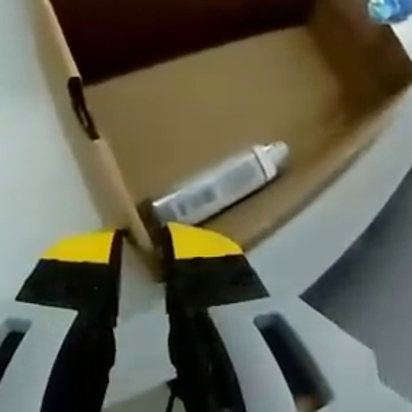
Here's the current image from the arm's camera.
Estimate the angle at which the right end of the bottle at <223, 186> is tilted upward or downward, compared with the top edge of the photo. Up by 27°
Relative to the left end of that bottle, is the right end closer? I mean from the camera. No
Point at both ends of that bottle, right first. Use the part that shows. <289, 149> and <154, 218>
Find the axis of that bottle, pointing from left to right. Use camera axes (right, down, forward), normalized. [0.81, -0.41, 0.42]
